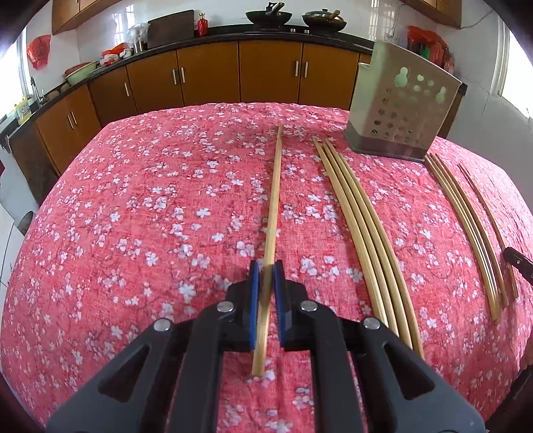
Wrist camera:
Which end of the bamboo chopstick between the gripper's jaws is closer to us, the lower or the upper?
lower
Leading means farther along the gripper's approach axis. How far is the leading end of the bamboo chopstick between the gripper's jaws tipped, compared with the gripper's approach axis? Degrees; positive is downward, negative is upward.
-36
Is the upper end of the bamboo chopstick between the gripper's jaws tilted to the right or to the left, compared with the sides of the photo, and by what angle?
right by 5 deg
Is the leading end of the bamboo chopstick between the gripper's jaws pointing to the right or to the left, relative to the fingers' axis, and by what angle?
right by 6 deg
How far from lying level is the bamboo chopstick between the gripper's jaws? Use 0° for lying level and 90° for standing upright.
1 deg
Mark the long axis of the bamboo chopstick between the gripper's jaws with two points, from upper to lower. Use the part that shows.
(280, 125) and (257, 376)
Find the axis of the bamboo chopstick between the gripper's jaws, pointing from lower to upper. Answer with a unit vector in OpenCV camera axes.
[0.09, -0.77, 0.63]
